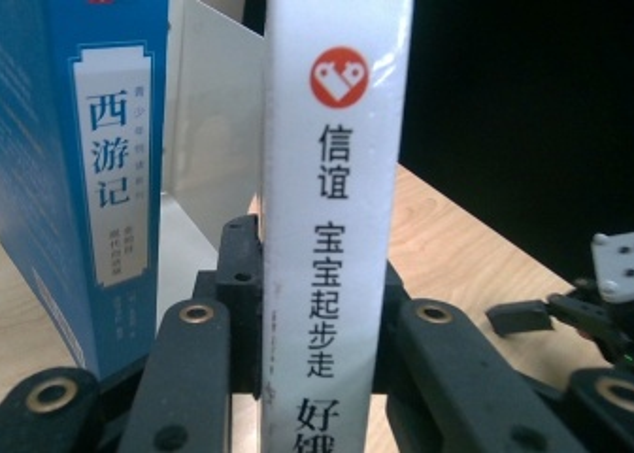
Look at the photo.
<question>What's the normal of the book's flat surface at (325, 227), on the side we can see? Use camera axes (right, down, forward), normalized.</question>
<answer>[0.14, 0.24, -0.96]</answer>
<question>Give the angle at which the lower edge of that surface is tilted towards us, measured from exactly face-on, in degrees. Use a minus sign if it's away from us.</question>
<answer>-14</answer>
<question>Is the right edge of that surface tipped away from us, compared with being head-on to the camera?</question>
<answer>yes</answer>
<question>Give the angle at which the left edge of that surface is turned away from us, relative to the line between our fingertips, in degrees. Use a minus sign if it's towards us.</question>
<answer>1</answer>
